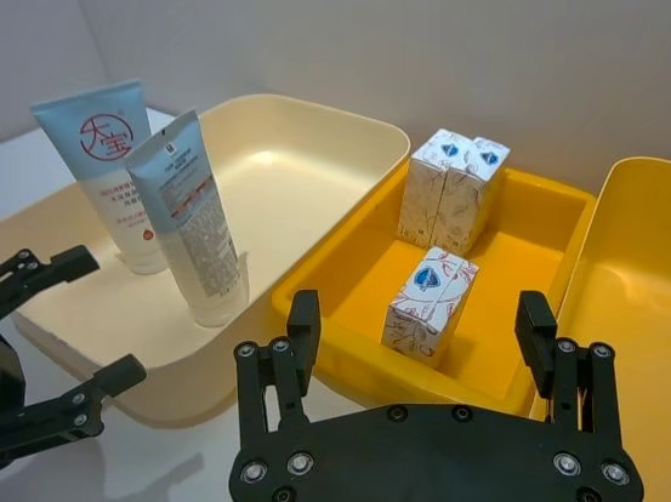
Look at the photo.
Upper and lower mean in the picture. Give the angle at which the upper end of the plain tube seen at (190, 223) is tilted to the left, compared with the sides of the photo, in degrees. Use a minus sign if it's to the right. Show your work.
Ends: upper (152, 119); lower (226, 323)
Result: 20
